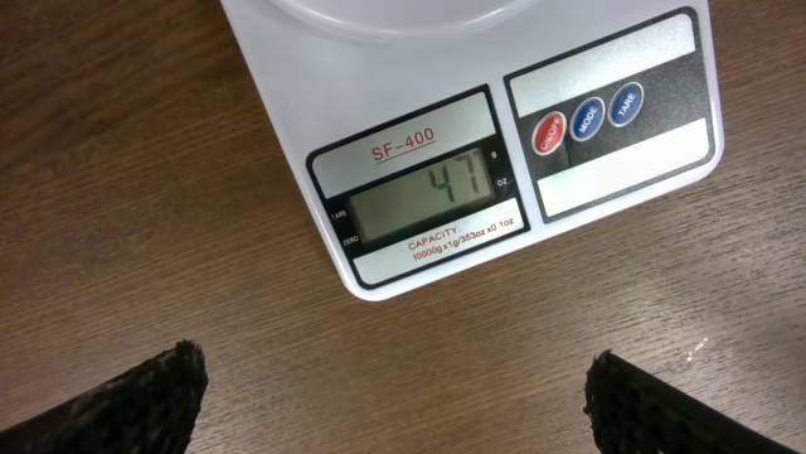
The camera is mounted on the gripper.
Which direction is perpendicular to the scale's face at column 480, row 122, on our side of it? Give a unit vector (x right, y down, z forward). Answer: x=0.06, y=0.26, z=-0.96
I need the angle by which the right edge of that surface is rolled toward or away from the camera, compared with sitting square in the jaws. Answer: away by 3 deg
